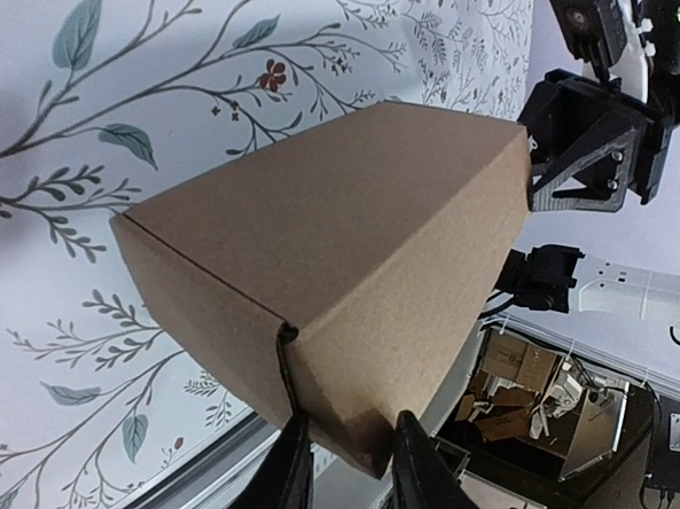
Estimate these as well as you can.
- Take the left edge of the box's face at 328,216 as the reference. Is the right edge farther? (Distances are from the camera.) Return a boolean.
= False
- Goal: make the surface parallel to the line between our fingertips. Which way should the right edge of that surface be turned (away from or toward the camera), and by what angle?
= Turn it 3 deg away from the camera
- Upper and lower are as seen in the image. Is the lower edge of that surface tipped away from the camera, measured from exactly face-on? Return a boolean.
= False
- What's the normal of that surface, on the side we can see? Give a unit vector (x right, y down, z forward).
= [-0.07, -0.82, -0.57]
